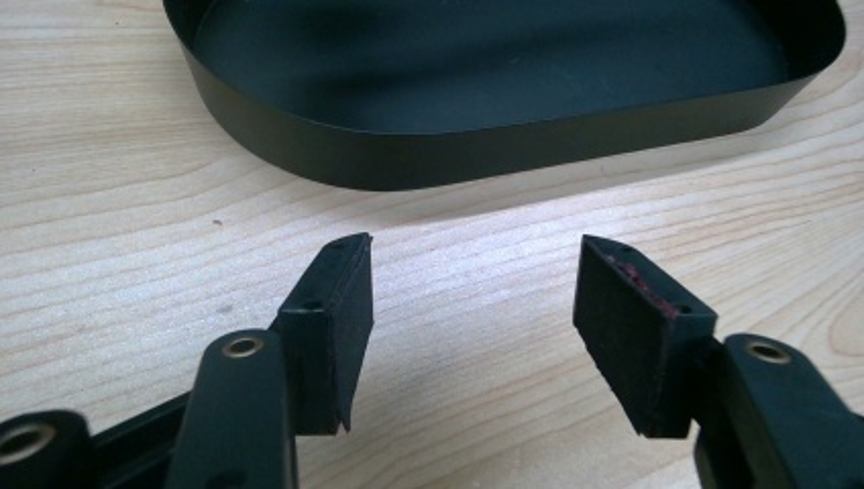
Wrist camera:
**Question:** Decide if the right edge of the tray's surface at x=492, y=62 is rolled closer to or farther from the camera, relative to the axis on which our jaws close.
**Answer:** farther

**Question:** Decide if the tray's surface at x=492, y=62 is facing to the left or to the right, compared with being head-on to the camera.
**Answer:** right

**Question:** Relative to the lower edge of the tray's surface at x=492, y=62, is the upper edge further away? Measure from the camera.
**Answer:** yes

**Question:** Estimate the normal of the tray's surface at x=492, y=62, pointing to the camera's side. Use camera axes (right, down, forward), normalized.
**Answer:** (0.15, -0.46, -0.88)

